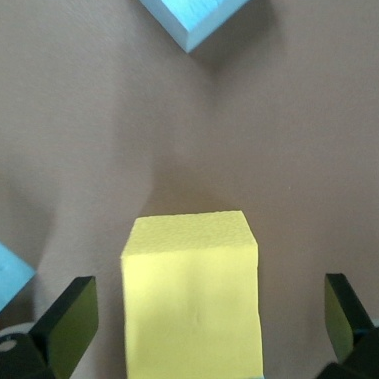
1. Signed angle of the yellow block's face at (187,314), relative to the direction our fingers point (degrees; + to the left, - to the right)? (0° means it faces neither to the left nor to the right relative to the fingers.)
-6
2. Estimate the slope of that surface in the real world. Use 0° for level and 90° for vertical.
5 degrees.
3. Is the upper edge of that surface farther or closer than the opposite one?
Closer.
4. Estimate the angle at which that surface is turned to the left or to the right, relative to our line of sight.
0 degrees.
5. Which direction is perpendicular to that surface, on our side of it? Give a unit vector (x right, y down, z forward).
(0.00, 0.14, -0.99)
